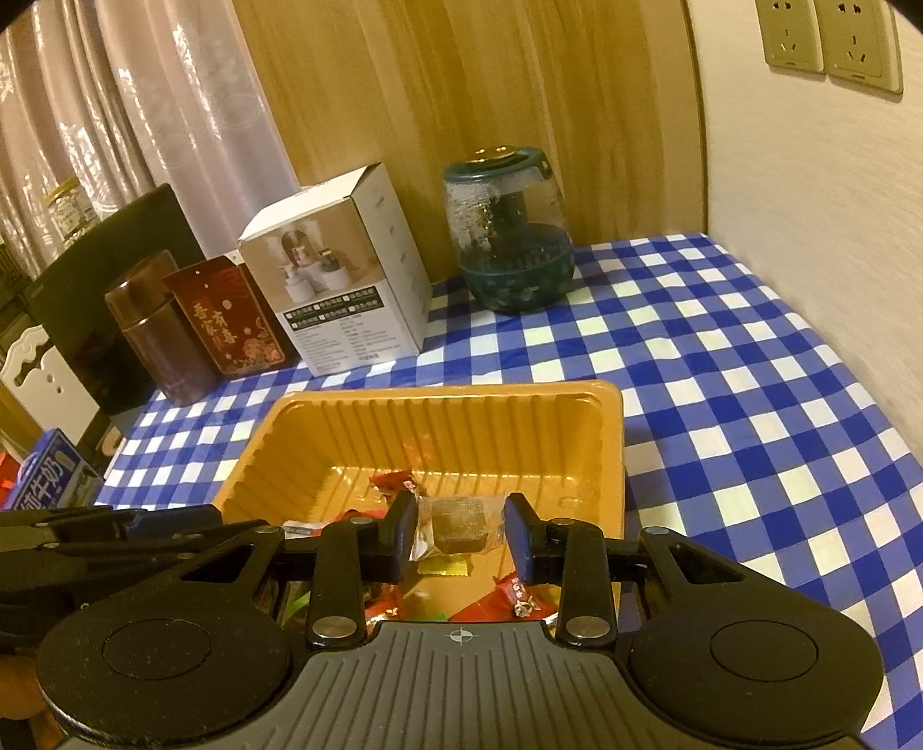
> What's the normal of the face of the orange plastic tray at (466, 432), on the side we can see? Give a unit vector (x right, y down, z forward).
[-0.29, 0.46, -0.84]
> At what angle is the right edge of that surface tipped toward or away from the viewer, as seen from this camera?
toward by 20°
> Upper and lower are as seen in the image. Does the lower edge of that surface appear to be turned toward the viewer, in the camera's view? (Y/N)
N
